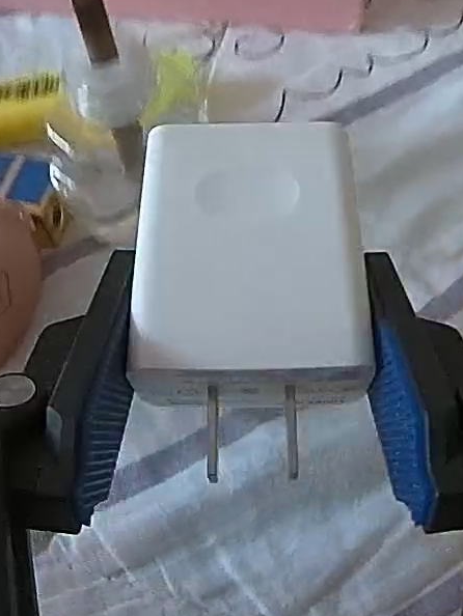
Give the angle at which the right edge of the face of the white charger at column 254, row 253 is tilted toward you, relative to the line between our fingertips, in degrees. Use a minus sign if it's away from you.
2
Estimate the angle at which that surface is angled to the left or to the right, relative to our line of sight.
left by 2°
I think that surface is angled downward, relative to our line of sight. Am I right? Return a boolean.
false
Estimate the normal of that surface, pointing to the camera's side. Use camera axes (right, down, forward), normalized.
[-0.05, -0.39, -0.92]
